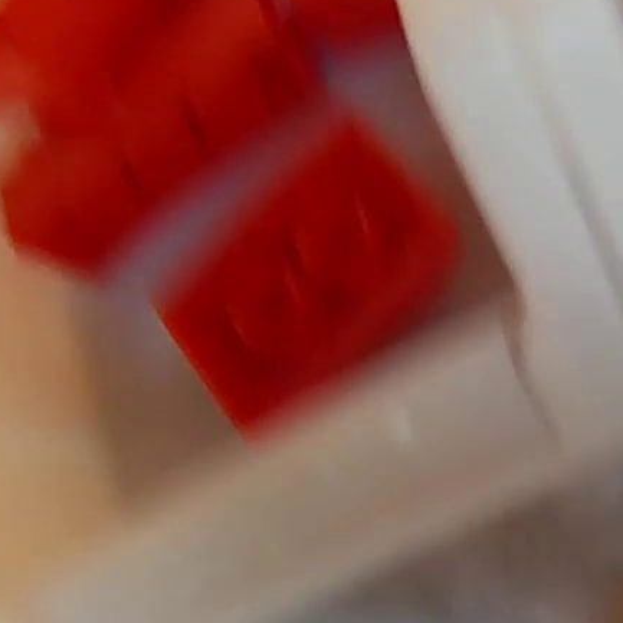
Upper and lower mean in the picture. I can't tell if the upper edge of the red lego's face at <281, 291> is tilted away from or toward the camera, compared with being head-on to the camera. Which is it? away
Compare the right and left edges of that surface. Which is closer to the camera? right
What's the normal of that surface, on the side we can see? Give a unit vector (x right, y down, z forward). [-0.39, -0.15, -0.91]
